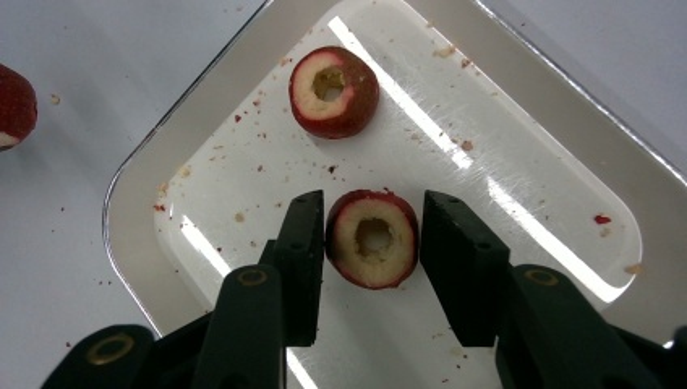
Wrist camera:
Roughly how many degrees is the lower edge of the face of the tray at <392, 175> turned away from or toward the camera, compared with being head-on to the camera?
toward by 5°
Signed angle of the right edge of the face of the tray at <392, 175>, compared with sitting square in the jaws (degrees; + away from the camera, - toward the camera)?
-15
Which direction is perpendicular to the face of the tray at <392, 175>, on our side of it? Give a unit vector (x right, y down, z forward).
[-0.25, -0.04, -0.97]
